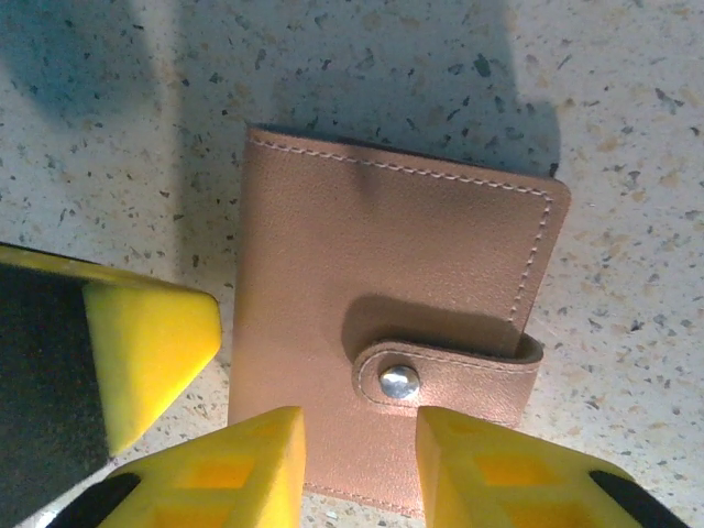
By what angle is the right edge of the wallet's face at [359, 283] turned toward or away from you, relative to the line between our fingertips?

8 degrees toward

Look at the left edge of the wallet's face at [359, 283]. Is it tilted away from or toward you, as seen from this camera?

away

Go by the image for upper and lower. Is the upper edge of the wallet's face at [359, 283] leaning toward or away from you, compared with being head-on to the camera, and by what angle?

21 degrees toward

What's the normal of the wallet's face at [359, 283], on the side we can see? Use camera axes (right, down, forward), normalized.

(-0.15, 0.32, -0.94)

